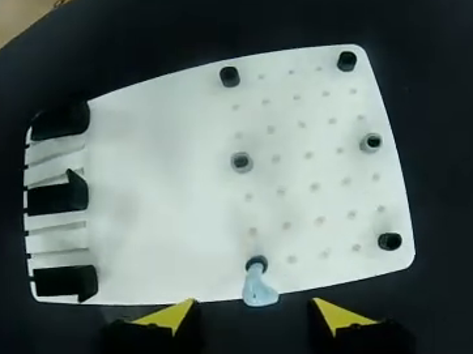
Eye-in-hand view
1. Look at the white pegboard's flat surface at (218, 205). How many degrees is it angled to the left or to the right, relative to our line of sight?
Left by 12°.
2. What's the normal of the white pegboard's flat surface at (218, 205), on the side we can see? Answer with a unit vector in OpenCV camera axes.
(-0.15, -0.18, -0.97)
